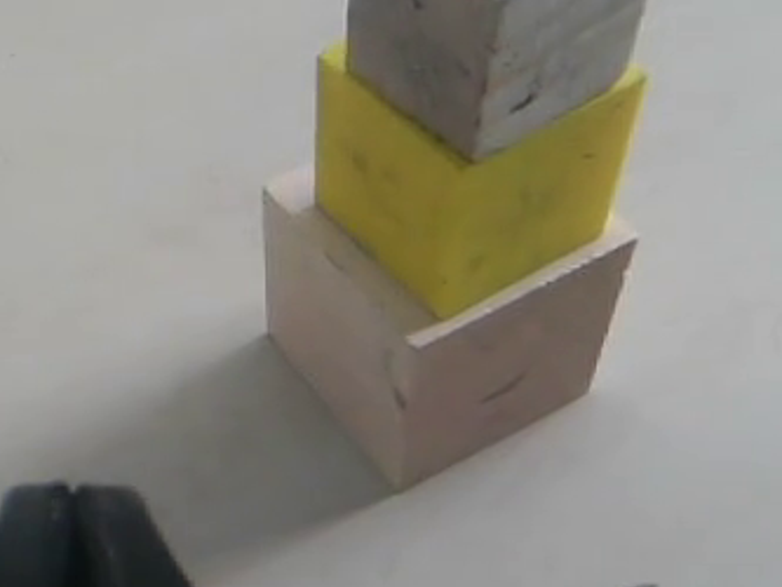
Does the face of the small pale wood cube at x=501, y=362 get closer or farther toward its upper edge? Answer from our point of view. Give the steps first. Normal (right, down, forward): x=0.59, y=0.64, z=-0.49
Result: closer
